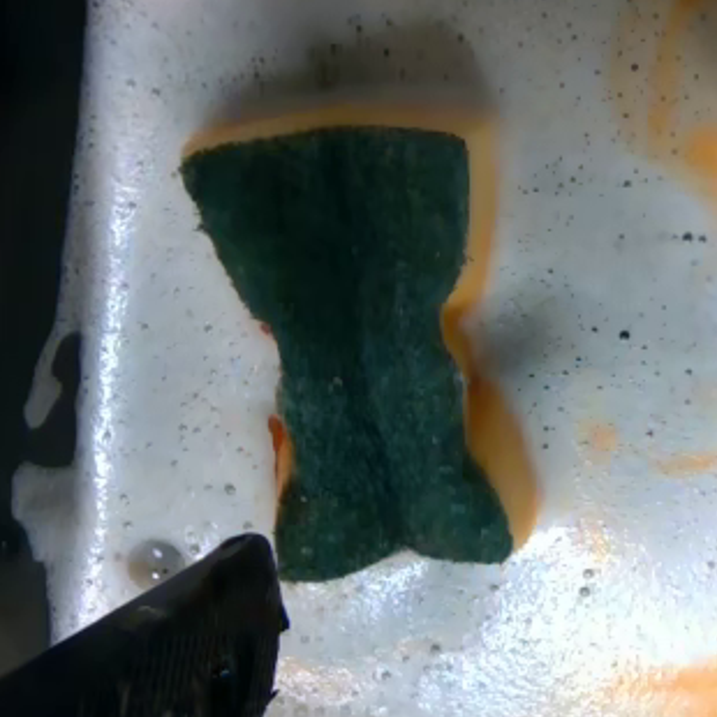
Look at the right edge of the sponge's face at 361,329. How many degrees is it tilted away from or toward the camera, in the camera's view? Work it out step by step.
Normal (right, down, forward): (-0.11, 0.34, -0.94)
Result: 7° toward.

